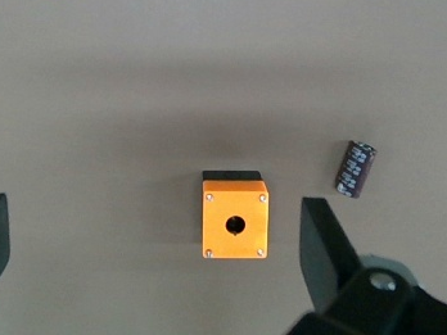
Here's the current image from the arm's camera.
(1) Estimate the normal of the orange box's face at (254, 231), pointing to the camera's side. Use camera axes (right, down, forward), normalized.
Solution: x=0.05, y=0.34, z=-0.94
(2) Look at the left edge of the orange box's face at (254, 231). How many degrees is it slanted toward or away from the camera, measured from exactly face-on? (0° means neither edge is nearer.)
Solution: toward by 7 deg
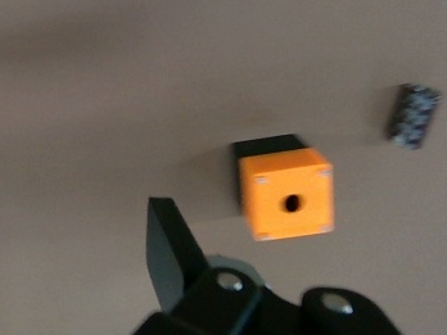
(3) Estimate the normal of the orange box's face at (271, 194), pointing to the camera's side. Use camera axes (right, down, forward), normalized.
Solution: x=0.28, y=0.50, z=-0.82
